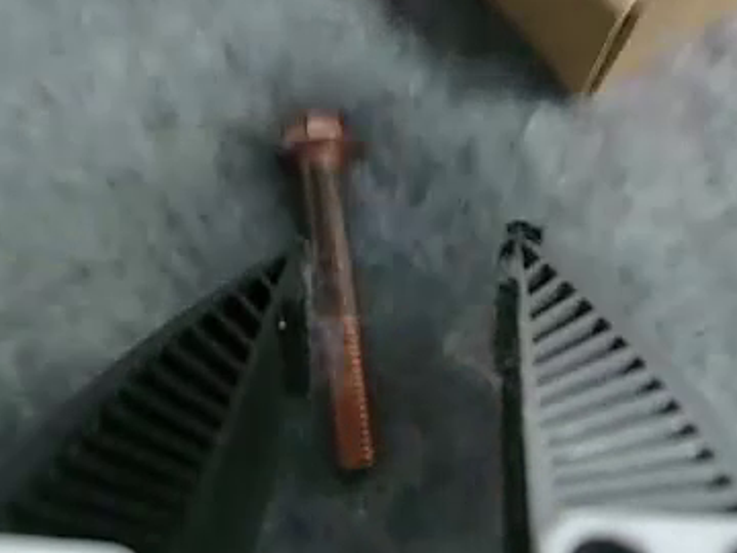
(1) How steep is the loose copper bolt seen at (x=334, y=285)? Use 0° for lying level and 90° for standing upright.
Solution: 6°
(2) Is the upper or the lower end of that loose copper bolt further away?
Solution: Upper
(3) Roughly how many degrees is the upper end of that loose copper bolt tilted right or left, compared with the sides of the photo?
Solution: 7° left
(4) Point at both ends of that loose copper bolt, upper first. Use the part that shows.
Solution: (x=314, y=111) and (x=356, y=470)
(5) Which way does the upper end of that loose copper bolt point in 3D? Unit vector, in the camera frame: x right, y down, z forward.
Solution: x=-0.13, y=-0.96, z=0.25
